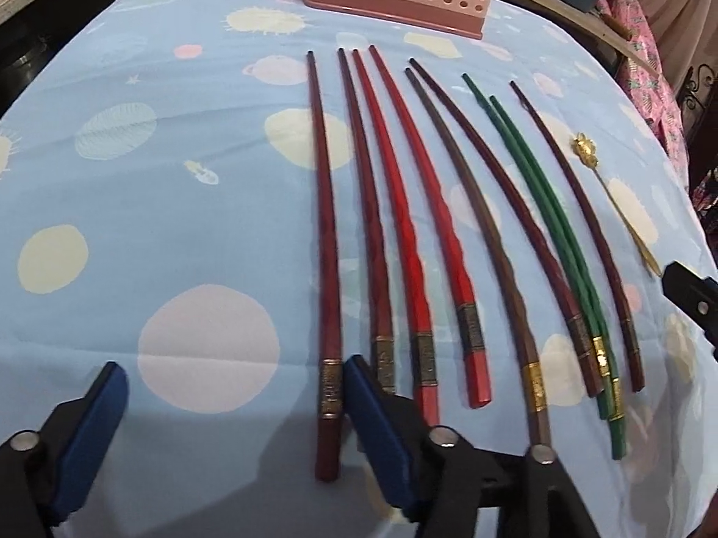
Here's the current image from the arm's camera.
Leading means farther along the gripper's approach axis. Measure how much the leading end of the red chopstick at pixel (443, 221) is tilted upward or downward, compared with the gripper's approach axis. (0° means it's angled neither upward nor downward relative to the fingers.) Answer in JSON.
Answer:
{"direction": "up", "degrees": 45}
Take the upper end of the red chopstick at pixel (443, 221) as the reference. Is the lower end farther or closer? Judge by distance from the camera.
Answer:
closer
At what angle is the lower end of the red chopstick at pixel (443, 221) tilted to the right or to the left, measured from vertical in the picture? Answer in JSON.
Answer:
{"direction": "right", "degrees": 17}
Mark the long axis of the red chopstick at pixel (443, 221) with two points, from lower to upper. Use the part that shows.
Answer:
(480, 406) and (371, 46)
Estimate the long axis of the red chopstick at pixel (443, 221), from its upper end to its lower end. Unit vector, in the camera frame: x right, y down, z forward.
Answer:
(0.12, 0.88, -0.46)
